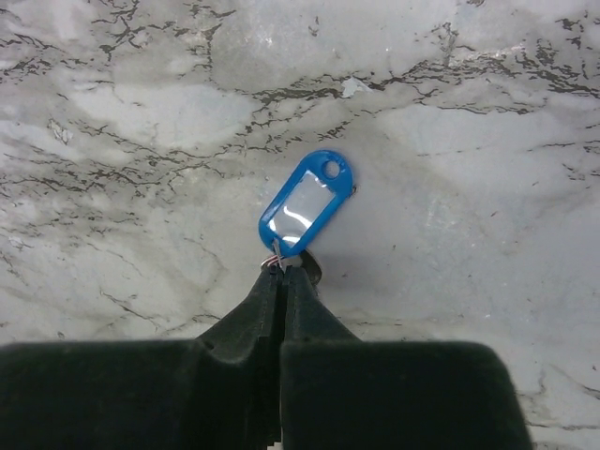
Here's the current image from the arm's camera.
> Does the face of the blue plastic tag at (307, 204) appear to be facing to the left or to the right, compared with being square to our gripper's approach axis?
Left
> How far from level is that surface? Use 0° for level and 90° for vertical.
5°
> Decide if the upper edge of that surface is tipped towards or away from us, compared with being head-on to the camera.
Towards
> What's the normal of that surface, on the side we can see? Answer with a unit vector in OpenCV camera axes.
(-0.23, 0.30, -0.93)
